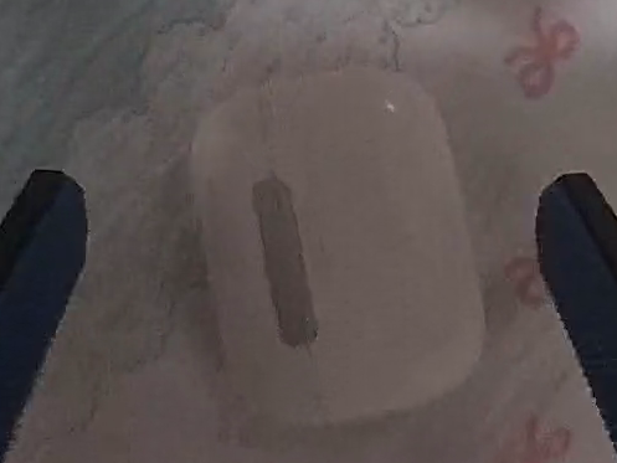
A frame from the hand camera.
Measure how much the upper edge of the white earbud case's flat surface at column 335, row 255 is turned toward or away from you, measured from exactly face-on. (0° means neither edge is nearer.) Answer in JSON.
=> {"direction": "toward", "degrees": 6}
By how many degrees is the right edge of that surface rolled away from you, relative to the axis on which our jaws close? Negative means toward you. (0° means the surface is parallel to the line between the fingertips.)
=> 1
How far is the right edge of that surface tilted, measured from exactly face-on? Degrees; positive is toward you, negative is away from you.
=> -3
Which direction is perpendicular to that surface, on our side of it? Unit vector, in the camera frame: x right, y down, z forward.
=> x=0.02, y=0.07, z=-1.00
